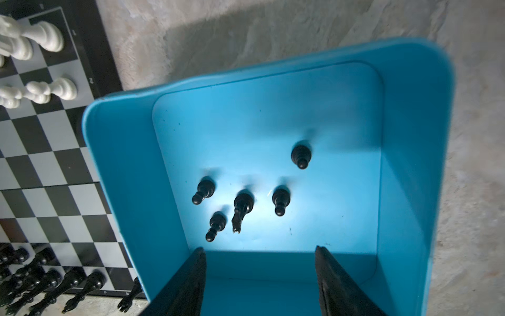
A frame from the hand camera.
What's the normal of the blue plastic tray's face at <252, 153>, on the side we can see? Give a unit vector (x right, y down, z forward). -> [-0.19, 0.30, -0.93]
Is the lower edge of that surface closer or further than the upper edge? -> Further.
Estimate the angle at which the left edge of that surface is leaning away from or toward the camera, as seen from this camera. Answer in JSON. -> {"direction": "away", "degrees": 12}
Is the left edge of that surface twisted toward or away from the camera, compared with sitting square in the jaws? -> Away.
